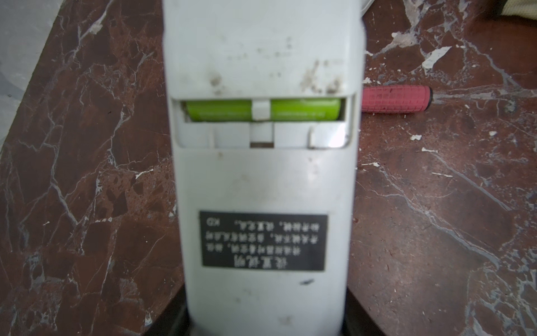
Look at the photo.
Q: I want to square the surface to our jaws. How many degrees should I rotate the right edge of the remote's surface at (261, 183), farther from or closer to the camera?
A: Turn it 4 degrees farther from the camera.
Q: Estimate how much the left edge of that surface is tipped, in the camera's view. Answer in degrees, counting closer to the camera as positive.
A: -5
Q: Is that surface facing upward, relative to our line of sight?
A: No.
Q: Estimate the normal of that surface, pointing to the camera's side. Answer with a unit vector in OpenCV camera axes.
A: [-0.05, 0.16, -0.99]
